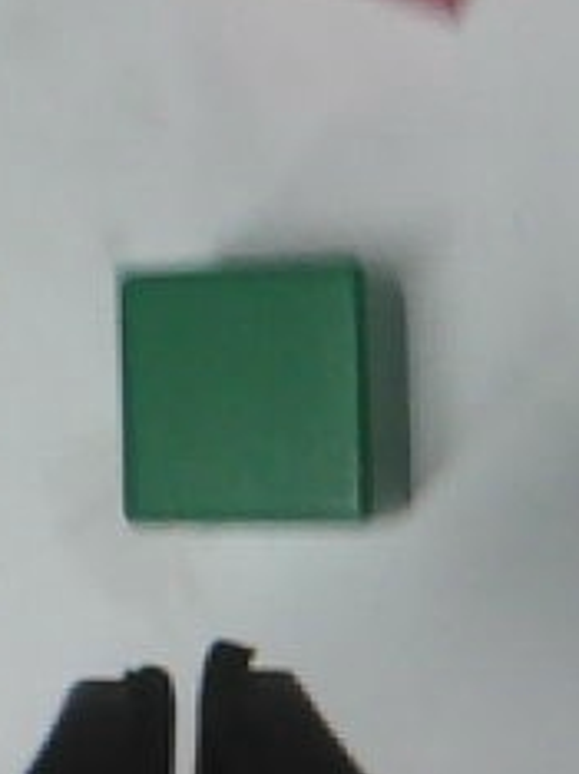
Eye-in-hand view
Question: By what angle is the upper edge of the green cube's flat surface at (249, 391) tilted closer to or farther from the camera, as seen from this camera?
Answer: 1° farther.

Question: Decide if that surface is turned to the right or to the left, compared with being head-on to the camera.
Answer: Left.

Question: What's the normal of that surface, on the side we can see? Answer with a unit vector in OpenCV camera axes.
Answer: x=-0.27, y=-0.01, z=-0.96

